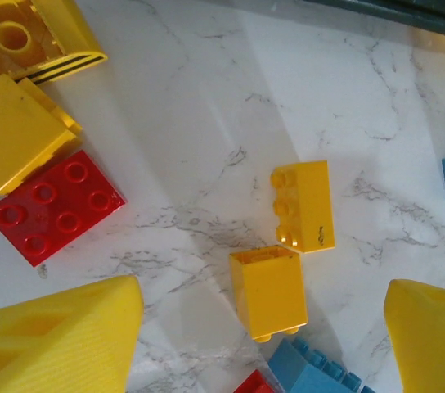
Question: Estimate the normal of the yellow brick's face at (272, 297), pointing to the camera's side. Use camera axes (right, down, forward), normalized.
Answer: (0.18, 0.00, -0.98)

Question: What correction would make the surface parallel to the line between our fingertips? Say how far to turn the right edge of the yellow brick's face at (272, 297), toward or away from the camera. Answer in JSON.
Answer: {"turn": "toward", "degrees": 18}

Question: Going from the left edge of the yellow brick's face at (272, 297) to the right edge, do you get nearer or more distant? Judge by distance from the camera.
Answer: More distant

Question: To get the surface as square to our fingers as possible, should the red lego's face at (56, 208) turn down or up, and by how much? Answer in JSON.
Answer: {"turn": "down", "degrees": 27}

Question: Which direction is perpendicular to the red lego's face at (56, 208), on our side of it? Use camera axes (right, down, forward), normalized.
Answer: (0.25, 0.04, -0.97)

